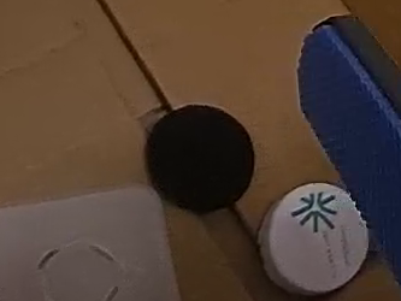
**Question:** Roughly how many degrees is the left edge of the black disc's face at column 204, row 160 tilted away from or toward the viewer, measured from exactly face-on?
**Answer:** 17 deg toward the viewer

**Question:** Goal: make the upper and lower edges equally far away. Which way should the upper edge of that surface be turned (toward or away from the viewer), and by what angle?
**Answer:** turn it 12 deg toward the viewer

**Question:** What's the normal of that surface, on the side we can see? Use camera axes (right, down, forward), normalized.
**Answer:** (0.28, -0.21, -0.94)

